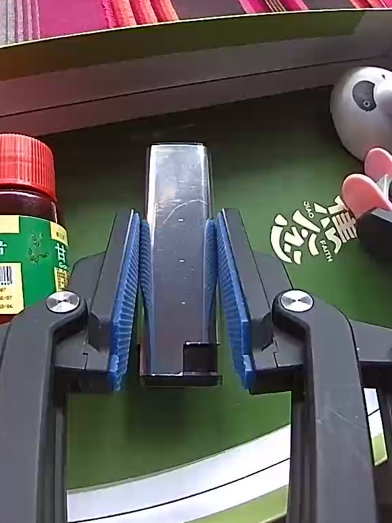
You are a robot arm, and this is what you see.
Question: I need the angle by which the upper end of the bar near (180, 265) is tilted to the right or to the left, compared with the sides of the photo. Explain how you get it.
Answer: Ends: upper (180, 143); lower (180, 386)
Result: 0 degrees

